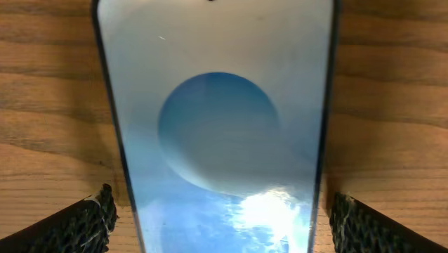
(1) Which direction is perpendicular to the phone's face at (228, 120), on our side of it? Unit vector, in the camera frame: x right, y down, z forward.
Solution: x=-0.02, y=0.33, z=-0.94
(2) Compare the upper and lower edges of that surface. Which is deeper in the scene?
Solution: lower
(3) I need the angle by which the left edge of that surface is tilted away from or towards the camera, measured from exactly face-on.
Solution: 0 degrees
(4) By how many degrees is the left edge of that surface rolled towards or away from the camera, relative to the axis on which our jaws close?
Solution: 1 degree away
